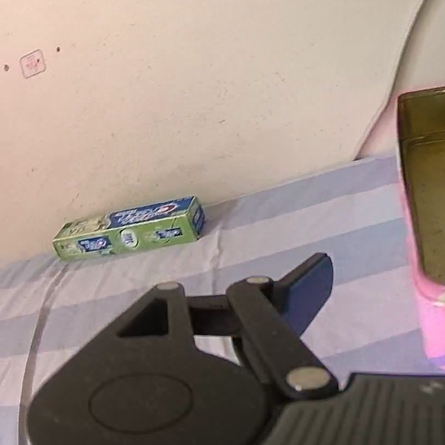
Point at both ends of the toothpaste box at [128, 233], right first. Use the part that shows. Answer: [204, 214] and [53, 251]
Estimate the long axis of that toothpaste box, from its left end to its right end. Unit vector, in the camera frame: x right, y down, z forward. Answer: (0.92, -0.22, -0.32)
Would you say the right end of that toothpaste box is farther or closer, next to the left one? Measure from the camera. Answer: closer
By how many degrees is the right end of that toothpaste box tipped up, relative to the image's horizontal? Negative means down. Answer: 14
